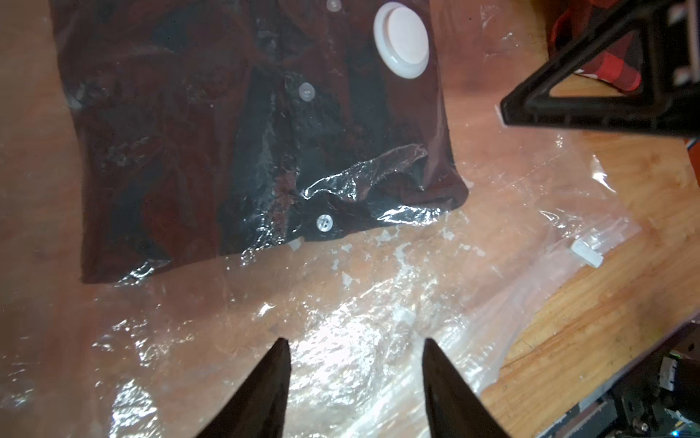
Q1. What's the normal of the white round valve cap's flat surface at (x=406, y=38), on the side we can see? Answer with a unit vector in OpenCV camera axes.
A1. [0.48, -0.03, -0.88]

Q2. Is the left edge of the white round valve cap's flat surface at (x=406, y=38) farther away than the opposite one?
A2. No

